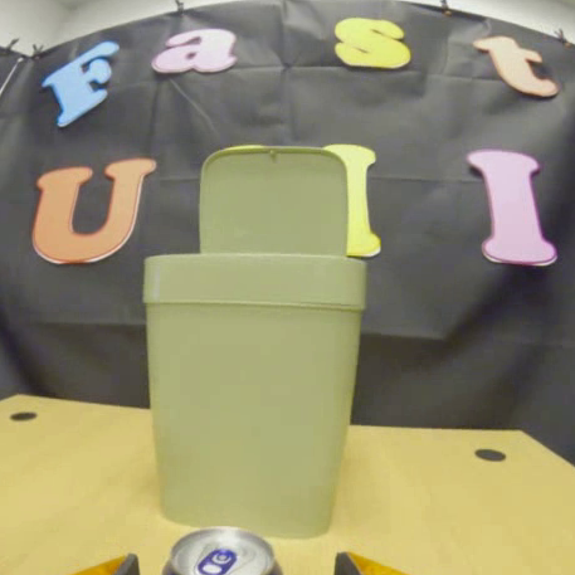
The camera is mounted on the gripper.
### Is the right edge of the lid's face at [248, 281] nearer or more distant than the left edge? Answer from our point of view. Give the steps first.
Normal (right, down, forward): x=-0.08, y=-0.03, z=-1.00
Result: Nearer.

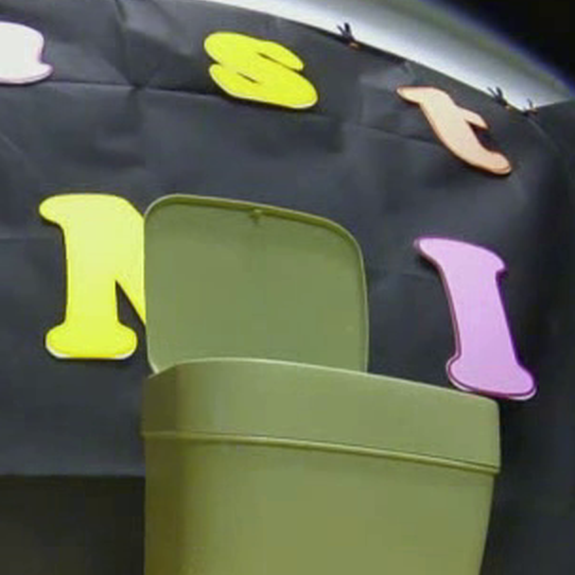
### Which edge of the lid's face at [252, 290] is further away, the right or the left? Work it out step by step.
Normal (right, down, forward): x=0.27, y=-0.12, z=-0.96
Result: Right.

